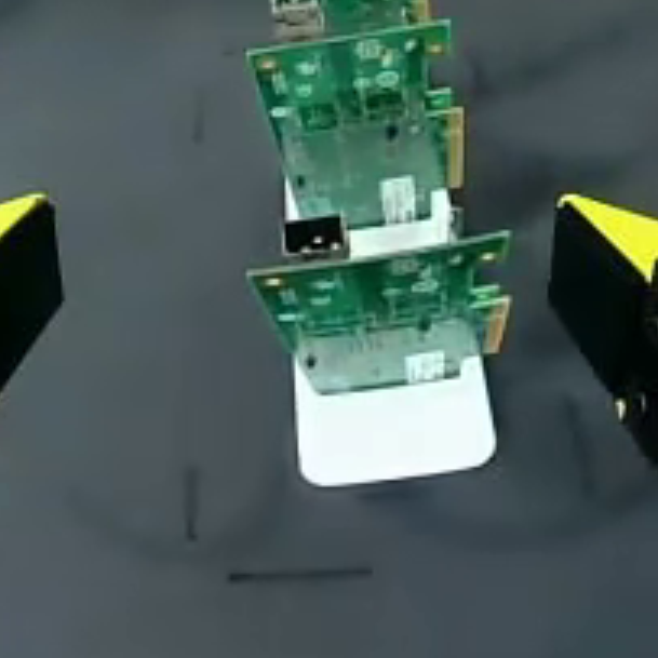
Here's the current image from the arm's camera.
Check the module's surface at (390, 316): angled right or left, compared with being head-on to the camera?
right

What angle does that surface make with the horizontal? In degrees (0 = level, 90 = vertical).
89°

